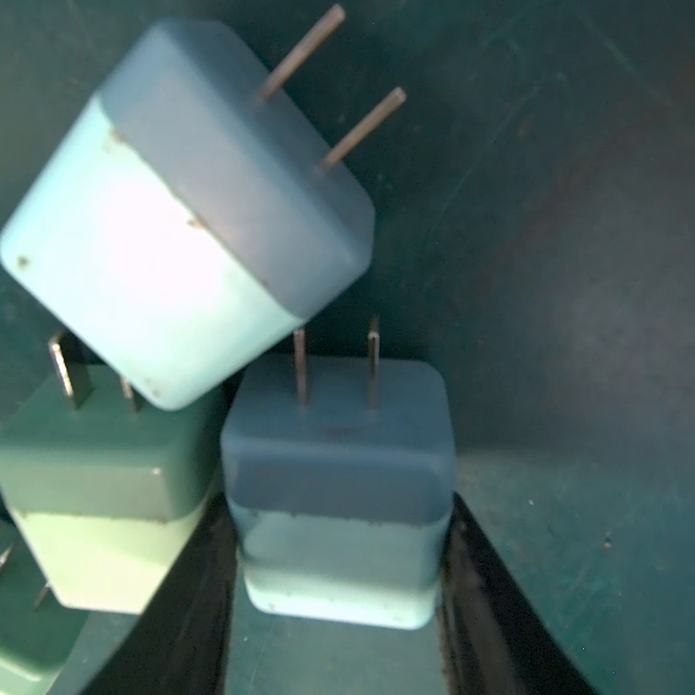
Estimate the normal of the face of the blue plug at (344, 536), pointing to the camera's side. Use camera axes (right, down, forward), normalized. [-0.10, 0.48, -0.87]
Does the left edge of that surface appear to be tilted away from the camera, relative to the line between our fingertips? Yes
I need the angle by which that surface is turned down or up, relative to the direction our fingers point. 6 degrees up
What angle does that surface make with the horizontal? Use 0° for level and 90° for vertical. 4 degrees
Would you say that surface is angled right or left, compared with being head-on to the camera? Left
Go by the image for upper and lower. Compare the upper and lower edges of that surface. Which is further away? Lower
